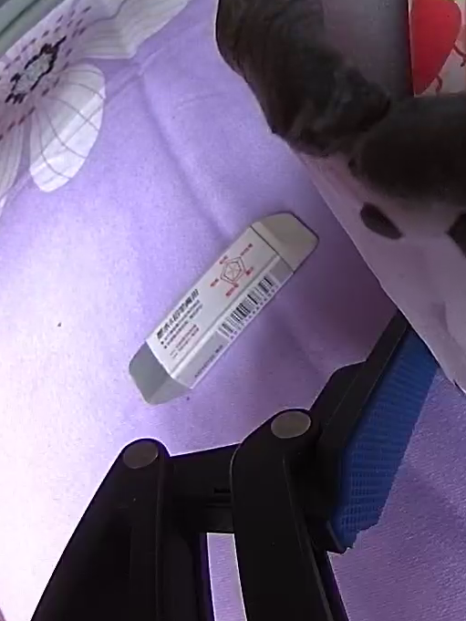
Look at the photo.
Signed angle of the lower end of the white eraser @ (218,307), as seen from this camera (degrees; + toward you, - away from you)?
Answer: -1
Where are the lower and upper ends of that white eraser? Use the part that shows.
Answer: (141,398) and (301,218)
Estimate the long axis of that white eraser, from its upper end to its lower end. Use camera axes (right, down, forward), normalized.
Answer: [-0.69, 0.72, 0.01]
